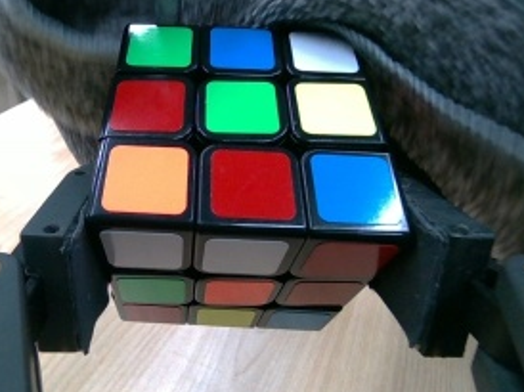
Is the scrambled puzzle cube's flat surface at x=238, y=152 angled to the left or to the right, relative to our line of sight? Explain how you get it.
Normal (right, down, forward): (0.17, -0.45, -0.88)
Result: Right
